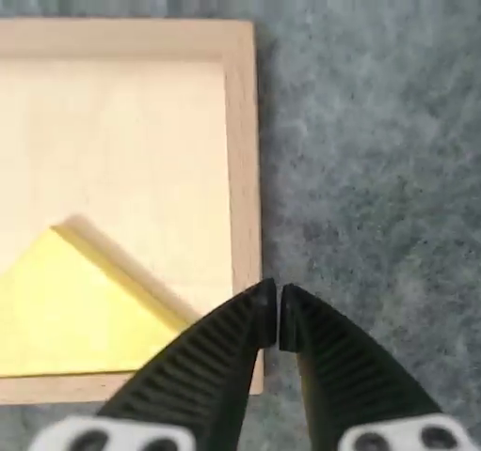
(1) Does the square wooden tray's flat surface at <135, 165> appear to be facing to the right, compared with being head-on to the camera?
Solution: no
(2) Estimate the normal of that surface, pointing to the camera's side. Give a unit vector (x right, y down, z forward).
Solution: (-0.08, 0.14, -0.99)
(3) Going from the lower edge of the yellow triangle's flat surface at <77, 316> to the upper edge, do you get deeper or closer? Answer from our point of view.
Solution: closer
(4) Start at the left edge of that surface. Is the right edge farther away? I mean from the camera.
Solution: no
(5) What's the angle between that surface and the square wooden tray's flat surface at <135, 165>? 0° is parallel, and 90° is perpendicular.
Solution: 1°
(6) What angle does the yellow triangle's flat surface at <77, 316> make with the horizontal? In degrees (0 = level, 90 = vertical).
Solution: 1°
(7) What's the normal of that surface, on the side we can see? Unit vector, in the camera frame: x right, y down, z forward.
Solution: (-0.08, 0.13, -0.99)
